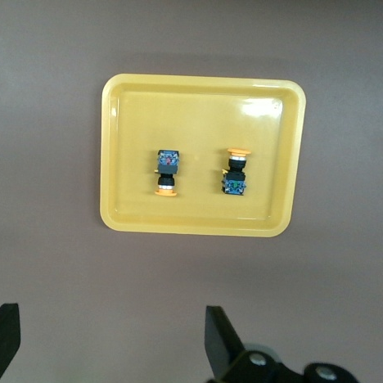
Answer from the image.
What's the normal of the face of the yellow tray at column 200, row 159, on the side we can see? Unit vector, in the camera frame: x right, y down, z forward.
(0.14, 0.17, -0.98)
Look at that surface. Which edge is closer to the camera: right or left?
Left.
